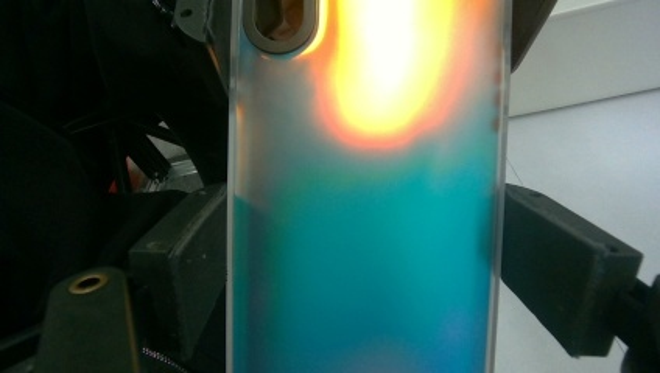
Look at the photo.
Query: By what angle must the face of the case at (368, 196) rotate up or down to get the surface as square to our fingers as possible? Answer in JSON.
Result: {"turn": "down", "degrees": 14}
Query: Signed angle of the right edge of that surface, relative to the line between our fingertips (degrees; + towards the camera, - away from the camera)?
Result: 1
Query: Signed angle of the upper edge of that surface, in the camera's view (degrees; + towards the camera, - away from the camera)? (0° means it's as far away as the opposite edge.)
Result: 6
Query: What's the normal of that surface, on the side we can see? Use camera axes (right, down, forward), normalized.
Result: [-0.01, 0.07, -1.00]
